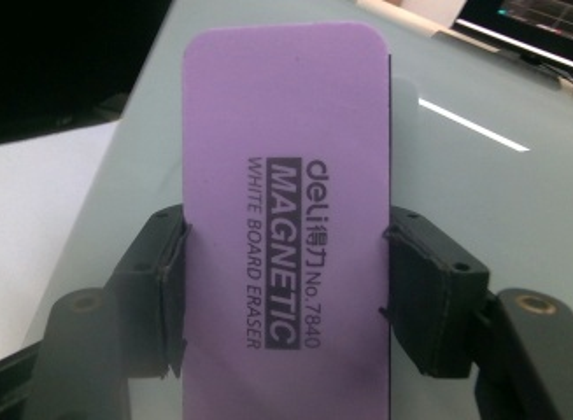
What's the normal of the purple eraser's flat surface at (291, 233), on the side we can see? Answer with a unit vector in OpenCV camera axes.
[0.01, 0.01, -1.00]
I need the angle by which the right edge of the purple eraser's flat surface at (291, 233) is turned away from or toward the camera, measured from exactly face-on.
1° away.
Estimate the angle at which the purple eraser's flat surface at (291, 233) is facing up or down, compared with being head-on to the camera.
4° down.
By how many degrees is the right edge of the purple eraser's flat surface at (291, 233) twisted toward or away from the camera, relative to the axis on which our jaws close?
6° toward.
